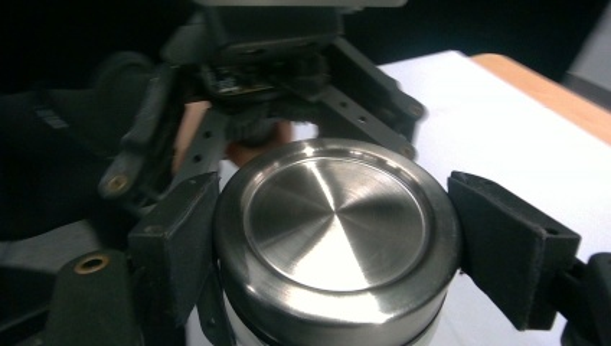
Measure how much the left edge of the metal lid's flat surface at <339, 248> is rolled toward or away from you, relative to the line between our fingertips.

0 degrees

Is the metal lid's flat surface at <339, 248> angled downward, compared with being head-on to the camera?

No

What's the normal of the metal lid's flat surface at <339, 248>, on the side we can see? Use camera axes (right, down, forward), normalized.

x=0.01, y=-0.66, z=-0.75

